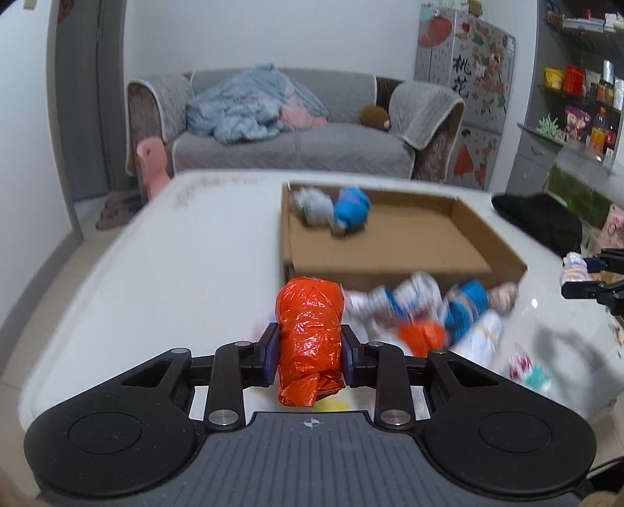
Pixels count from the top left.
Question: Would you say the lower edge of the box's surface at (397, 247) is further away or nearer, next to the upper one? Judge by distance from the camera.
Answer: Nearer

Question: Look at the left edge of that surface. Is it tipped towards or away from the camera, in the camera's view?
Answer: Towards the camera

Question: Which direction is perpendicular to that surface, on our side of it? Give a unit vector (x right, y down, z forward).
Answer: [0.07, -0.82, -0.57]

